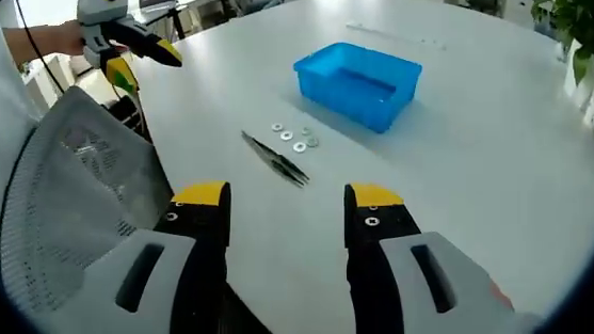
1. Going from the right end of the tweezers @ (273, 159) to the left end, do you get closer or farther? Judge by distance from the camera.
farther
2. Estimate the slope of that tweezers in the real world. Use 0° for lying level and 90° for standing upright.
0°
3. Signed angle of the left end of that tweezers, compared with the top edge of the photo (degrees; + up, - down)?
38
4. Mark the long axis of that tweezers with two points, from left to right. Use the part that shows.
(240, 132) and (306, 184)
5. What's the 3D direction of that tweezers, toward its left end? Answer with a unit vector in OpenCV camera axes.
(-0.70, -0.51, 0.49)
